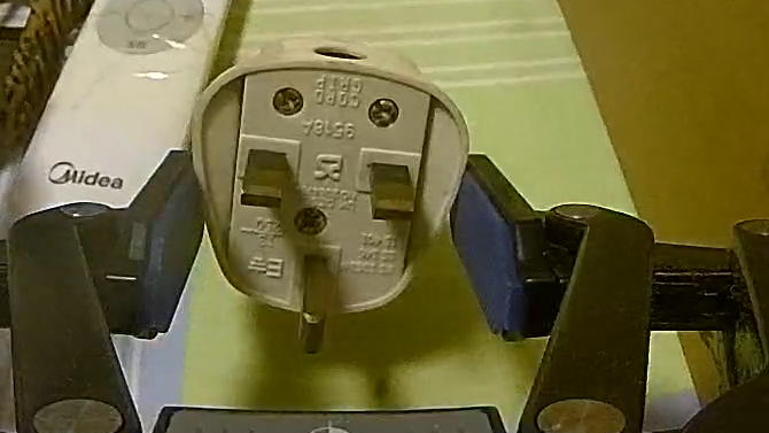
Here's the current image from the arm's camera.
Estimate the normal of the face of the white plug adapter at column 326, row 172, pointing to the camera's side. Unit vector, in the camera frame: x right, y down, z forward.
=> [0.05, 0.25, -0.97]
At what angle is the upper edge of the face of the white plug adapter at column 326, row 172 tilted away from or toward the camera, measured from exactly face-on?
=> Toward the camera by 11°.
